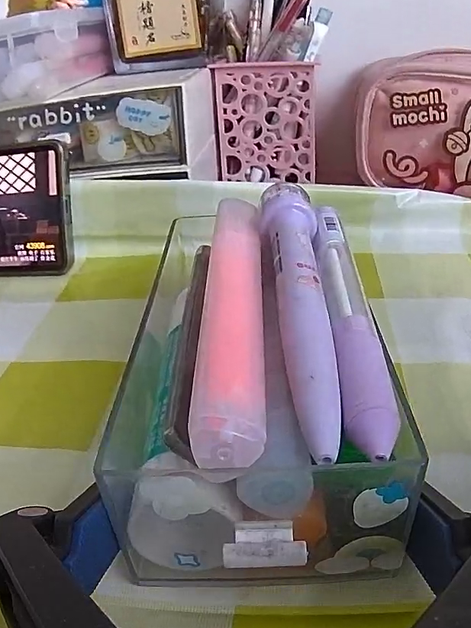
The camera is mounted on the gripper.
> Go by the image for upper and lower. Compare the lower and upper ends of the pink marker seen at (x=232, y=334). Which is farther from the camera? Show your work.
Ends: upper (x=243, y=199); lower (x=223, y=470)
Axis, lower to upper (right, down, forward): (0.04, -0.54, 0.84)
Result: upper
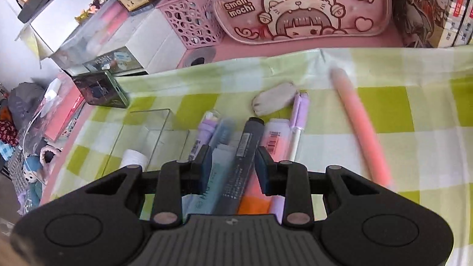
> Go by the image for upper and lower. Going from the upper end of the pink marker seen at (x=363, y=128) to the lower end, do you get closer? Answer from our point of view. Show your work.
Ends: lower (x=385, y=191); upper (x=335, y=67)
Axis, upper to lower (right, down, forward): (0.06, 0.84, -0.54)
Result: yes
